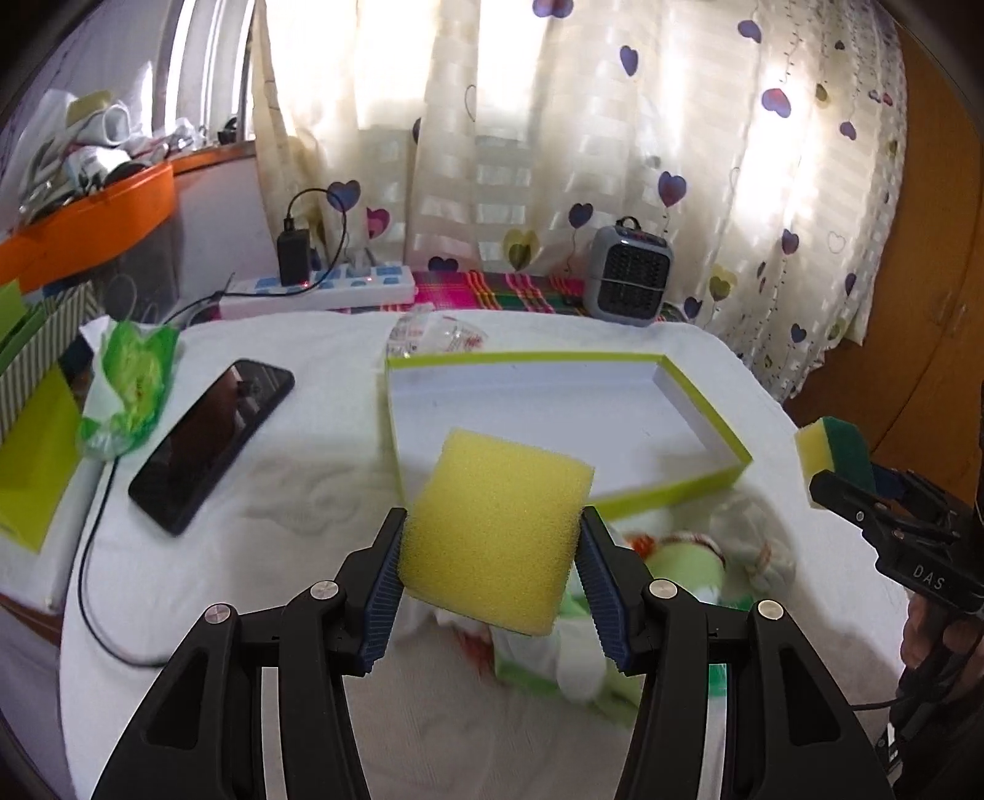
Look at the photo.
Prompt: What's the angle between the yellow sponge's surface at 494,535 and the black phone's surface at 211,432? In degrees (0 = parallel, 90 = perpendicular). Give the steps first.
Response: Normal (right, down, forward): (0.10, -0.63, -0.77)
Other normal: (0.12, -0.71, -0.69)
Result: 7°

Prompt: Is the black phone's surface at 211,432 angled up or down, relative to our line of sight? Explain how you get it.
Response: Normal (right, down, forward): (0.12, -0.71, -0.69)
Result: Up

